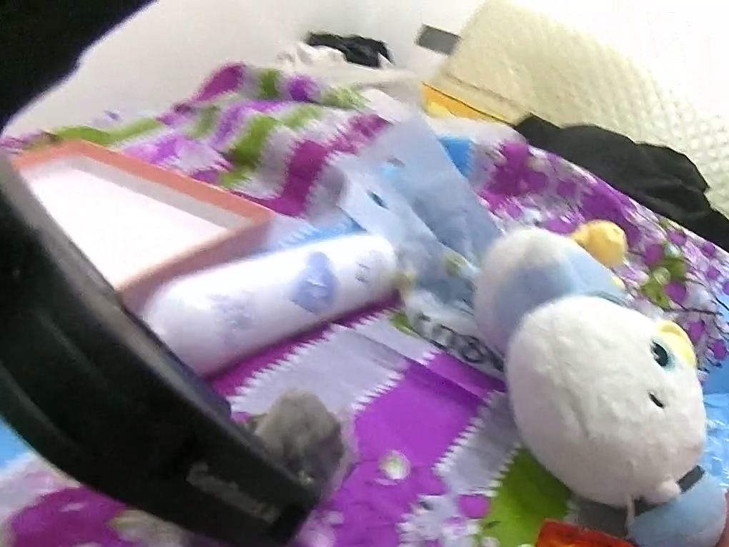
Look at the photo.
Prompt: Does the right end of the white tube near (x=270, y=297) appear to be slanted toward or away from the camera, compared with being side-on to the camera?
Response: Away from the camera

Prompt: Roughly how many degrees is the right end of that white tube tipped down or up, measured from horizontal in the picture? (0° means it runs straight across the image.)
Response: Up by 19 degrees

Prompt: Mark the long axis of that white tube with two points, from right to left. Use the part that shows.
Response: (x=396, y=260) and (x=148, y=344)

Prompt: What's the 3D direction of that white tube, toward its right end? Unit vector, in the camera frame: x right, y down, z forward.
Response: [0.64, -0.16, 0.75]

